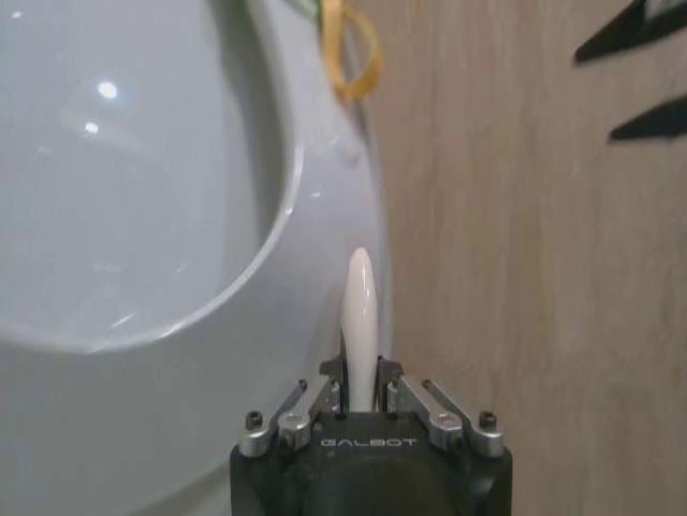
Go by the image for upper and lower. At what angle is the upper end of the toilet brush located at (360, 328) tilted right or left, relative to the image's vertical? 1 deg left
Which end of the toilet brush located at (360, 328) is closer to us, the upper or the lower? lower
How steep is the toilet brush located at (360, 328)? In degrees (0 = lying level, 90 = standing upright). 9 deg
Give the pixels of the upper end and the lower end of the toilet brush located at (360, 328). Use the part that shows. (358, 247) and (361, 412)
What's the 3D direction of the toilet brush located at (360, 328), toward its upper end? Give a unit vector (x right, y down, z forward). [0.00, -0.86, 0.51]
